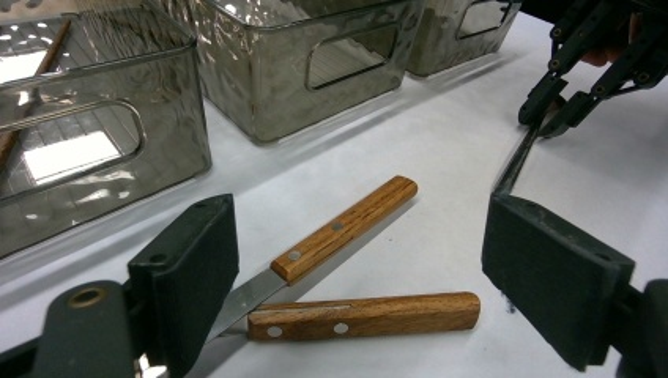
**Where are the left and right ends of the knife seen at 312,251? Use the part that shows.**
200,331 and 412,180

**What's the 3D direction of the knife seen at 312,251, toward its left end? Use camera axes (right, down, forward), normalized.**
x=-0.72, y=0.44, z=-0.54

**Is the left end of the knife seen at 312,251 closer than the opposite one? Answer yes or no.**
yes

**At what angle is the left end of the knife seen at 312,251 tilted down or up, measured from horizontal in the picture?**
down by 35 deg

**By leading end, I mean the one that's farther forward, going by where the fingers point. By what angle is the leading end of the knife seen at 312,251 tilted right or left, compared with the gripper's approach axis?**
right by 48 deg

